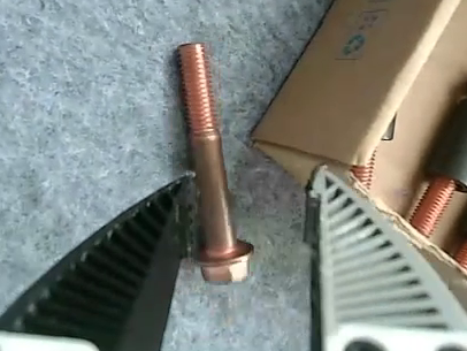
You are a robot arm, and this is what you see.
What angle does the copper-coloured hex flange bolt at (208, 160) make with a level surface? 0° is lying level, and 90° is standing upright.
3°.

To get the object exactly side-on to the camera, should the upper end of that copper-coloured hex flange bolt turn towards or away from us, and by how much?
Turn it away from us by 10°.

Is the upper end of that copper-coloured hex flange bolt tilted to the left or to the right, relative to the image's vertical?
To the left.

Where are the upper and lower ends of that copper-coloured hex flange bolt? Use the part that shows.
(191, 43) and (226, 283)

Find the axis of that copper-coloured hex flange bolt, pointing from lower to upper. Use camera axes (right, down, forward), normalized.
[-0.14, -0.97, -0.20]

